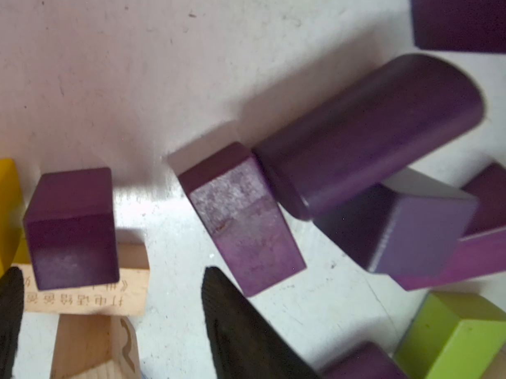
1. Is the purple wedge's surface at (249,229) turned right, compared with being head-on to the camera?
Yep
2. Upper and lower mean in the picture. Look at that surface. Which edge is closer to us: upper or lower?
Upper
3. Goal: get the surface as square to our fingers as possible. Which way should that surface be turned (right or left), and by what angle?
Turn it 1° left
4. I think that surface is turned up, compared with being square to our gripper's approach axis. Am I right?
Yep
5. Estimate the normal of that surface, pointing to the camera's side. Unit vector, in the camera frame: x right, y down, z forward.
[0.43, 0.47, -0.77]
